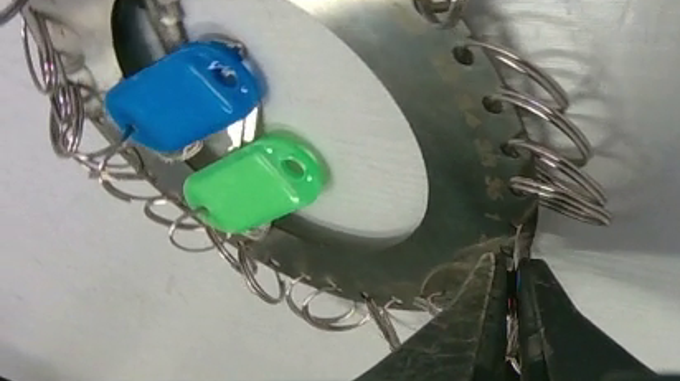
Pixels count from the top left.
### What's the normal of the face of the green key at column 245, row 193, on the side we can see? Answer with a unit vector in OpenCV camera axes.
[-0.48, 0.64, -0.60]

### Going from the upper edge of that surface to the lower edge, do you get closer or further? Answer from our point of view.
Further

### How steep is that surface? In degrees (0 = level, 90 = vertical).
6 degrees

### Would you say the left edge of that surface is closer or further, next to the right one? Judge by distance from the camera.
Further

